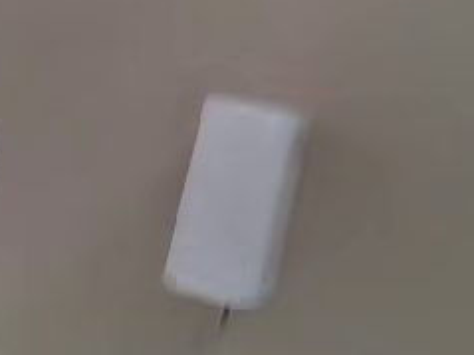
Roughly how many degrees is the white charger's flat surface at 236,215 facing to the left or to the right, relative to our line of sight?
left by 16 degrees
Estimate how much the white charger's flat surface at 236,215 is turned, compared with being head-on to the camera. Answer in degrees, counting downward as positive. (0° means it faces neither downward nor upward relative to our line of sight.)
2
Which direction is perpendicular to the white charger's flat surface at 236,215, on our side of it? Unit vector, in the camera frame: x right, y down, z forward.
[-0.28, -0.01, -0.96]
